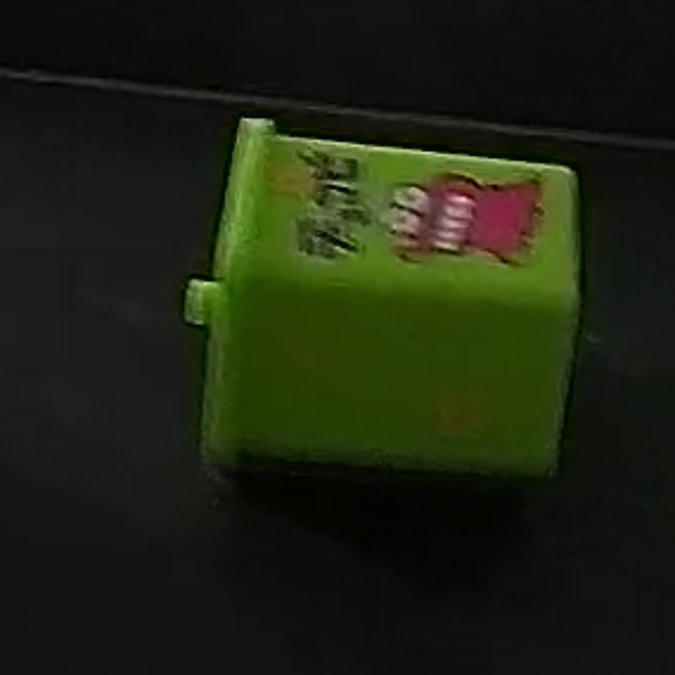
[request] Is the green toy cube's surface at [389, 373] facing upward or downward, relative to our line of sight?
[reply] down
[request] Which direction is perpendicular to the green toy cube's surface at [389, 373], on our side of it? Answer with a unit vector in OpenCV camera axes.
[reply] [-0.04, 0.46, -0.89]
